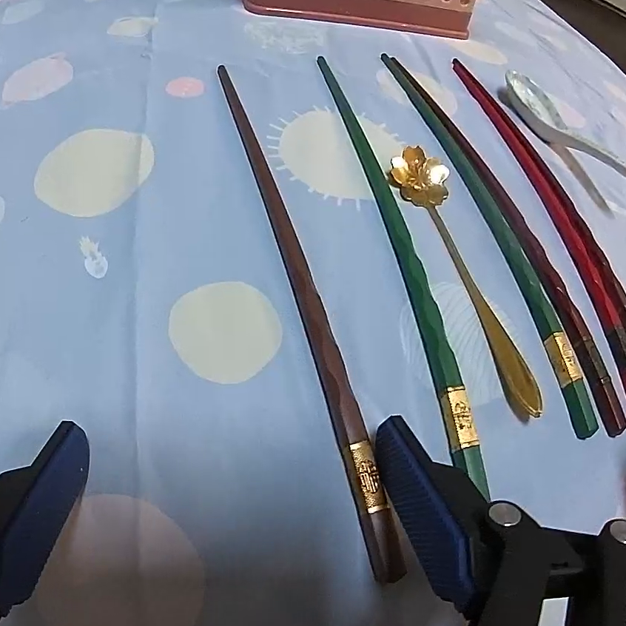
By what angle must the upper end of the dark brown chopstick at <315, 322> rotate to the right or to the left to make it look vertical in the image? Turn it 18 deg to the right
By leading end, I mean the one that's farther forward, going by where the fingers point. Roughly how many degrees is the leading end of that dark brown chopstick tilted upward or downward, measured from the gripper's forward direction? 42 deg upward
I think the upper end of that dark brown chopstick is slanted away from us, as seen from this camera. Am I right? Yes
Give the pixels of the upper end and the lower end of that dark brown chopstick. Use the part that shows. <220, 66> and <391, 582>
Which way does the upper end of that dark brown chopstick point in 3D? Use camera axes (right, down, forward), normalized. (-0.29, -0.84, 0.46)
